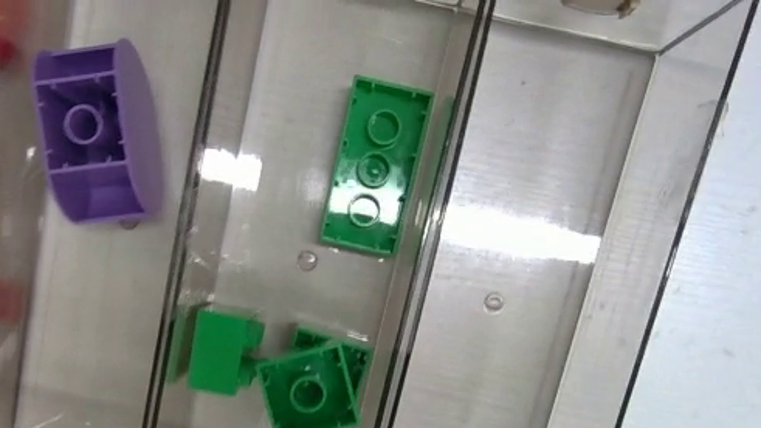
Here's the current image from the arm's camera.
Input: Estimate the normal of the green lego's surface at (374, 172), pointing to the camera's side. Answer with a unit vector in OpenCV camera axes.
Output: [0.04, -0.06, -1.00]
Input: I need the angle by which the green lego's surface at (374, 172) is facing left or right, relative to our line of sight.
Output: 2° right
